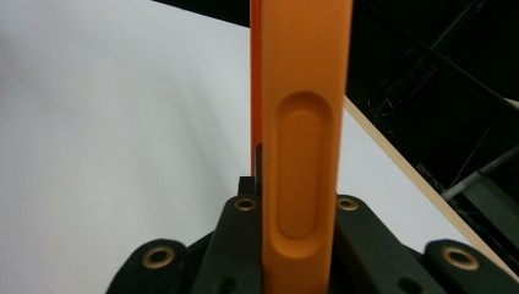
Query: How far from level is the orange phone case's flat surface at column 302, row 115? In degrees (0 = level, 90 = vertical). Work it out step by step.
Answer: Normal (right, down, forward): (-0.05, 0.32, -0.95)
Up: (0.41, -0.68, -0.61)
Result: 70°.
